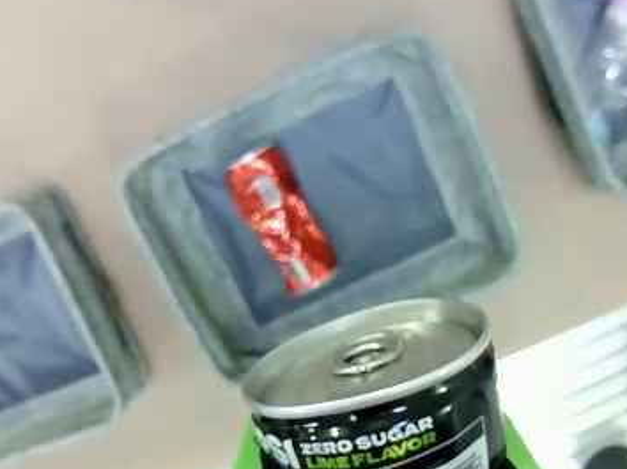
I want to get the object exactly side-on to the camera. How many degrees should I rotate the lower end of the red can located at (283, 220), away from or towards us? turn it towards us by 4 degrees
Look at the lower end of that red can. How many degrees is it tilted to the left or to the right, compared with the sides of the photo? to the right by 32 degrees
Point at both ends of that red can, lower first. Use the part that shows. (322, 284) and (243, 156)
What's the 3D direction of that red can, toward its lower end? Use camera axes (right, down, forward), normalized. (0.52, 0.85, 0.11)
